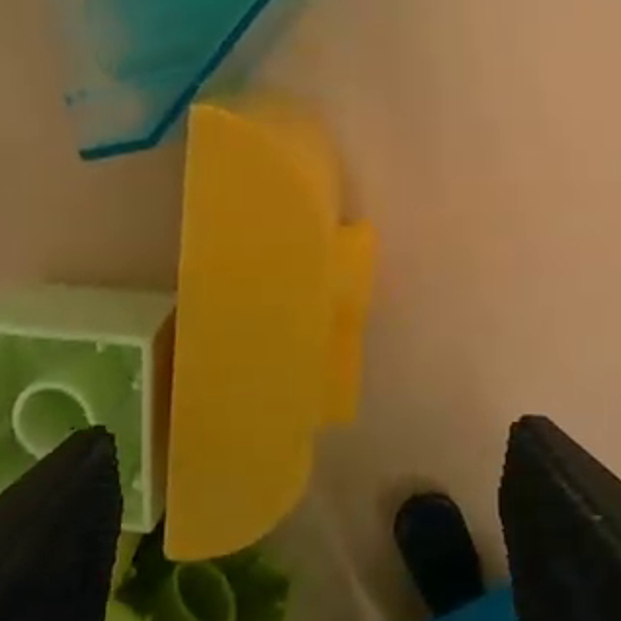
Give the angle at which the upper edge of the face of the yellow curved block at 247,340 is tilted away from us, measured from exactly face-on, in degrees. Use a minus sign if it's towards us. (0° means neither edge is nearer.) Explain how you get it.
Normal (right, down, forward): [-0.11, 0.36, -0.93]
Result: -24
